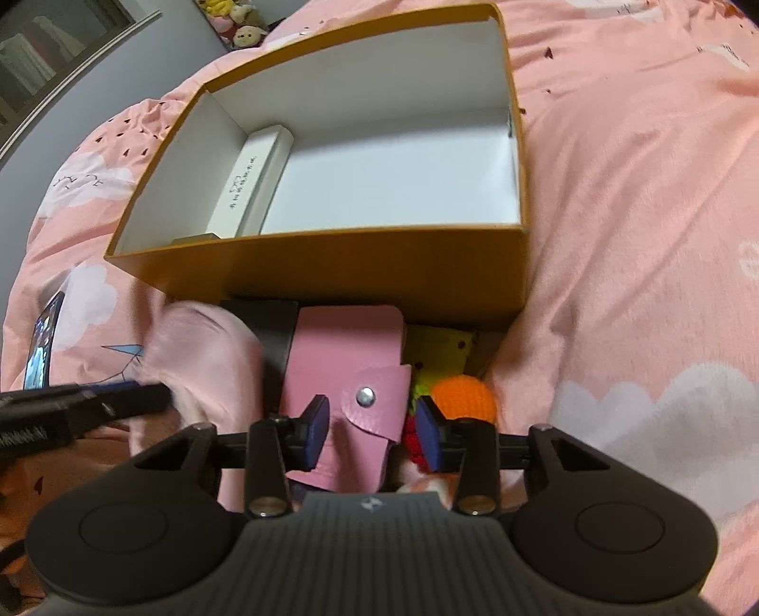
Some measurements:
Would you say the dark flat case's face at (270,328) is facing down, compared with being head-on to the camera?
Nope
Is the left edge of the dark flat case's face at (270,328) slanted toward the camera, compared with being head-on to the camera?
Nope
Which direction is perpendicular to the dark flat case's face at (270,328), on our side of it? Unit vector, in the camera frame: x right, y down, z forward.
[-0.31, -0.40, -0.86]
